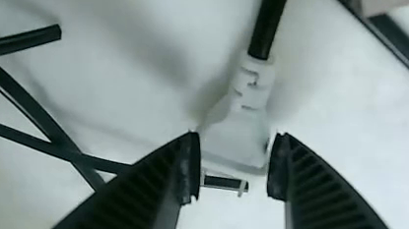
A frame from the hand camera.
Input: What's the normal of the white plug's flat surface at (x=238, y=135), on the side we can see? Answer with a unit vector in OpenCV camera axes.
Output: [0.02, 0.55, -0.83]
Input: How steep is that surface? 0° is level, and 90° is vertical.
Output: 20°
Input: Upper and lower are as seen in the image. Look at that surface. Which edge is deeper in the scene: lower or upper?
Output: lower
